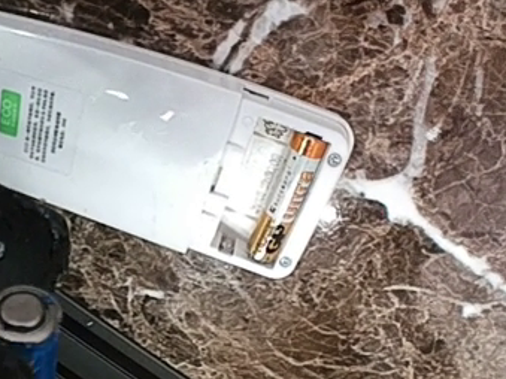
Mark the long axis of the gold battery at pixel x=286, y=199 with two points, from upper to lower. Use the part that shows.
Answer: x=312, y=136 and x=257, y=260
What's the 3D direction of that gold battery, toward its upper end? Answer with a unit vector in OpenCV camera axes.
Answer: (0.35, -0.83, -0.43)
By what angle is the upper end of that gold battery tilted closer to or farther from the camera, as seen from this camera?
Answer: Closer to the camera by 25°
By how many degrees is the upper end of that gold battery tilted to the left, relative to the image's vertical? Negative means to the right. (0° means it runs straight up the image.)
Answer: -24
